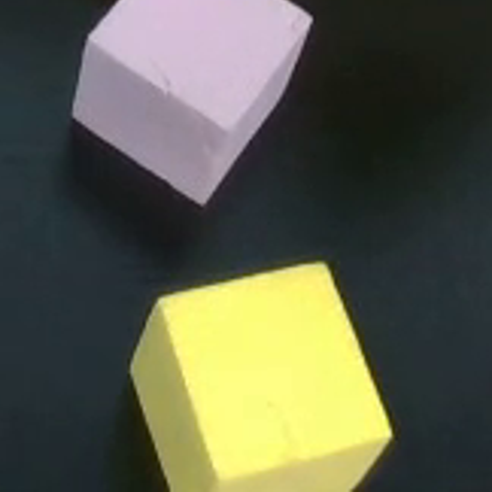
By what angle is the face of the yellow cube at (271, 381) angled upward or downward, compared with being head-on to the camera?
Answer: 21 degrees upward
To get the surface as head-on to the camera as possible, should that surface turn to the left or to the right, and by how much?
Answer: Turn it 11 degrees to the left
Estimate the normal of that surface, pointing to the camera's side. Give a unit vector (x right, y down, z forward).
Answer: [0.17, -0.41, -0.90]
